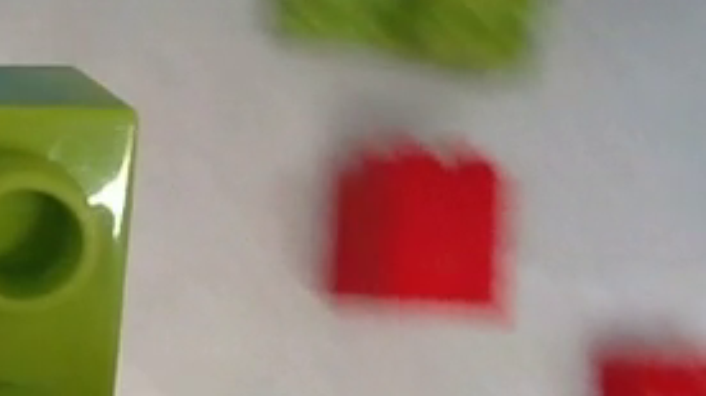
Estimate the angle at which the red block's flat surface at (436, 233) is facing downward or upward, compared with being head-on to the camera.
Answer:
1° upward
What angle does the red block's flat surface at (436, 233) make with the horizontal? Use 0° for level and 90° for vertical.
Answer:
0°
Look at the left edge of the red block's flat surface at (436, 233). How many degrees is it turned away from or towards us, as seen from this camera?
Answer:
34° towards us
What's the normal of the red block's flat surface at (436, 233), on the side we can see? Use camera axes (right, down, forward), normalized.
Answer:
[0.50, -0.05, -0.86]
